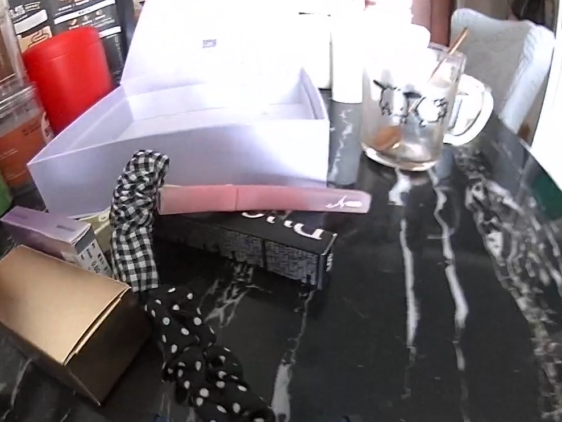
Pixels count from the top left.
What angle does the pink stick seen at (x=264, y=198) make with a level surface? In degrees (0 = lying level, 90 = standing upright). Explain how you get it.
Ends: right (x=370, y=203); left (x=158, y=201)
Axis, left to right (right, down, forward): [0.89, 0.00, 0.46]
Up: [-0.03, -0.83, -0.56]
Result: 16°
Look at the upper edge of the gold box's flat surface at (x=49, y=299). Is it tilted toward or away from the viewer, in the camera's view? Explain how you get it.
Normal (right, down, forward): [-0.03, -0.81, -0.58]
Result: away
